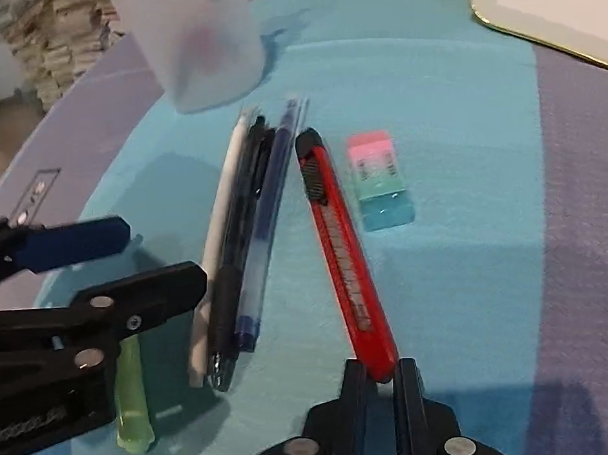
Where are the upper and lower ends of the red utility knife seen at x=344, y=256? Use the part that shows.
x=305, y=130 and x=386, y=381
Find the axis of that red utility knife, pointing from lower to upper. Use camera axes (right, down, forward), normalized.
x=-0.21, y=-0.79, z=0.57
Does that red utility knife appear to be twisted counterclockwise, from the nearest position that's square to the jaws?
yes
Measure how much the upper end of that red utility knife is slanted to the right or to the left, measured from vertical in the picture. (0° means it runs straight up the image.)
left by 18°
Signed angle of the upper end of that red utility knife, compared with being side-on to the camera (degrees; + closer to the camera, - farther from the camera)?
-33
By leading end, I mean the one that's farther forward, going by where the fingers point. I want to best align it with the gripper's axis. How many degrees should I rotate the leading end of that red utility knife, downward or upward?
turn it down by 48°
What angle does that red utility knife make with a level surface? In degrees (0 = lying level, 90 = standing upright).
3°
